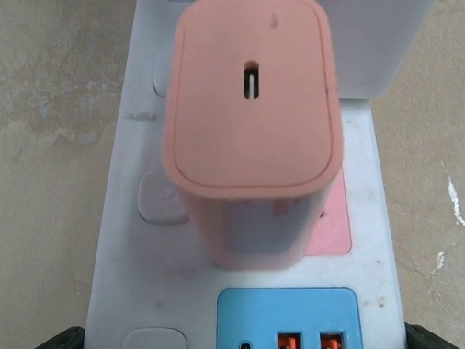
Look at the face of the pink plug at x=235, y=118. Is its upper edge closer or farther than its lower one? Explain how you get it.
Normal (right, down, forward): [-0.07, -0.48, -0.87]
Result: Farther.
